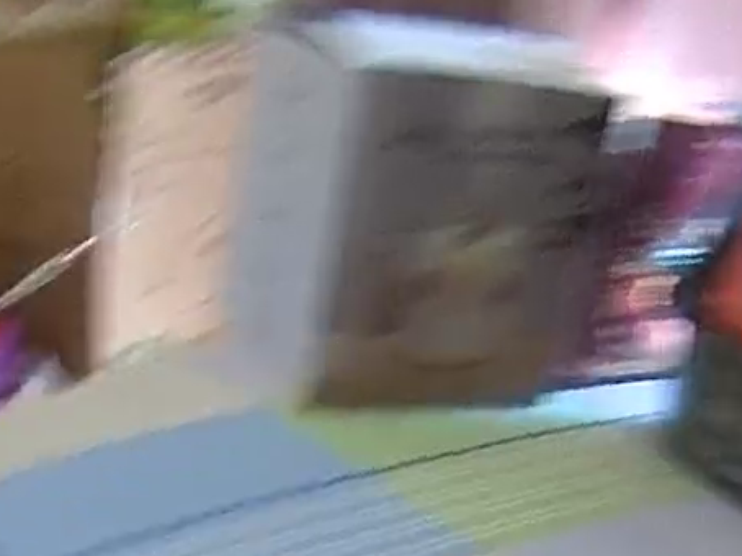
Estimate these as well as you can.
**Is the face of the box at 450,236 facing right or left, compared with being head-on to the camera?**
Right

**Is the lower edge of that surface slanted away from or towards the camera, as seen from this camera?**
Away from the camera

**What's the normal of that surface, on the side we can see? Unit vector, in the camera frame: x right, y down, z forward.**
(0.38, 0.37, -0.85)

